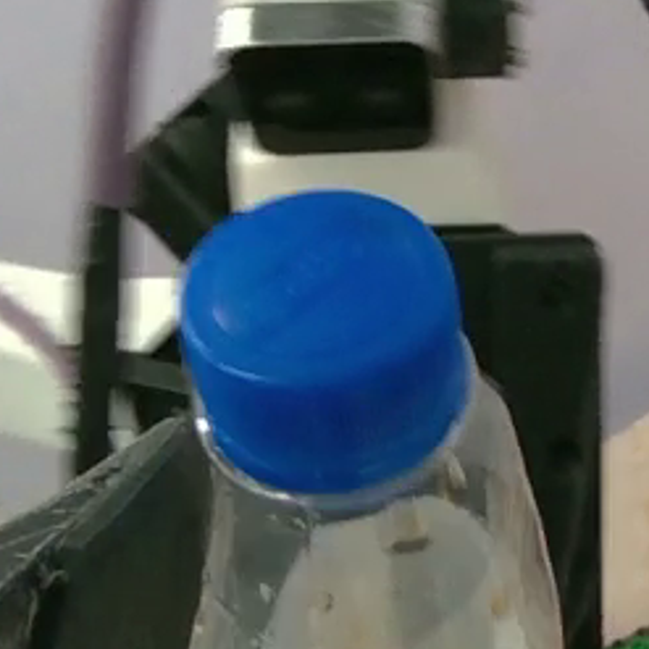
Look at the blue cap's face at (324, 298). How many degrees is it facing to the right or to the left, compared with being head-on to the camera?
9 deg left
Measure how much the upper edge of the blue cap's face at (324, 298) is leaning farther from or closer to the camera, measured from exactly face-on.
39 deg farther
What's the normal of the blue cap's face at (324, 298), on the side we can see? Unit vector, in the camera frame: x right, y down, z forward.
[-0.12, -0.61, -0.78]
